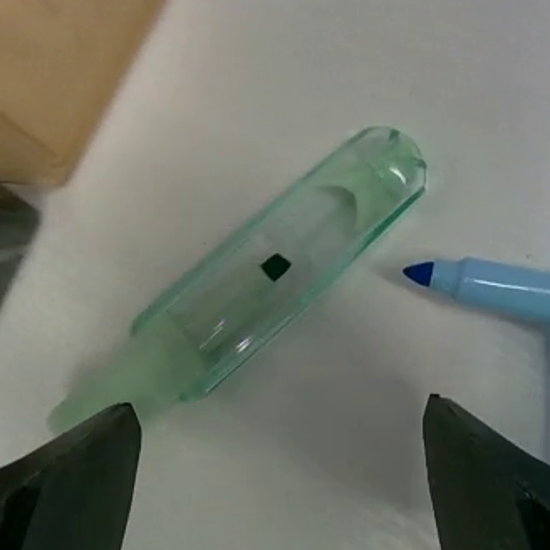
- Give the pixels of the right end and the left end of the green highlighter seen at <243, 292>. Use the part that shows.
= <418, 147> and <64, 441>
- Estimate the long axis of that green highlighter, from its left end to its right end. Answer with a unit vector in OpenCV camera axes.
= x=0.76, y=-0.62, z=-0.21
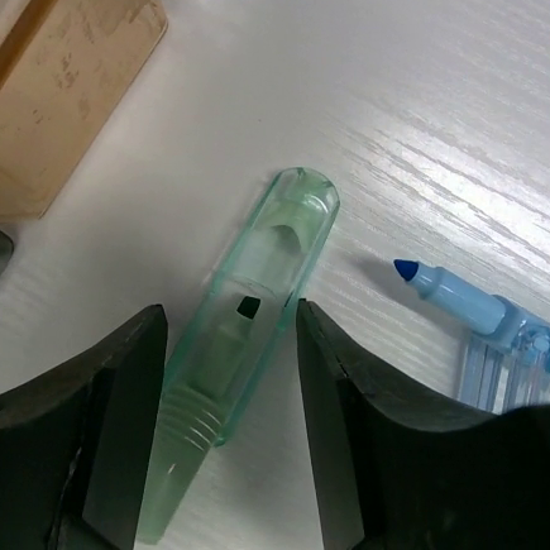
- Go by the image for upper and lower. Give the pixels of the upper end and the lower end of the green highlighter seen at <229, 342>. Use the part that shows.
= <313, 171> and <134, 537>
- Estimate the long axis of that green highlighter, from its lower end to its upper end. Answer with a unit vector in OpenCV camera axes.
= x=0.44, y=-0.90, z=-0.07
